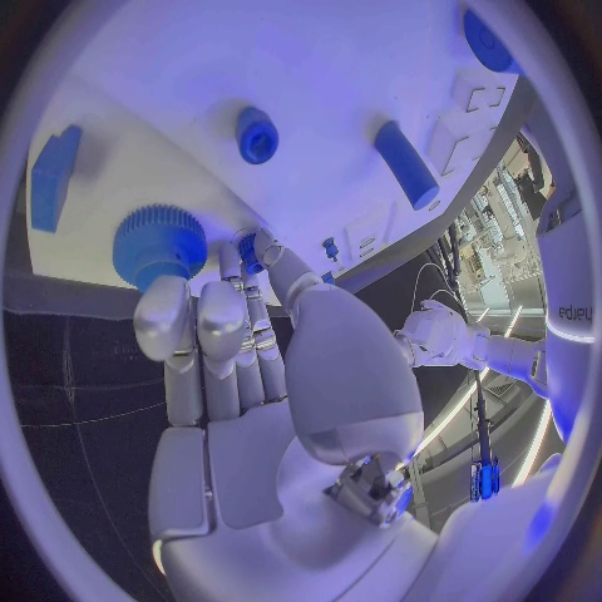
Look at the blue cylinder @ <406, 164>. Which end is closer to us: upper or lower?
Lower.

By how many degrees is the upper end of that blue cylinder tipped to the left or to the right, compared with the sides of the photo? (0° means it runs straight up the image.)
31 degrees left.

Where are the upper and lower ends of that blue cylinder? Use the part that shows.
<381, 126> and <428, 204>

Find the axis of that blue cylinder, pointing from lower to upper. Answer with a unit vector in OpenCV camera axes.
x=-0.36, y=-0.92, z=0.14

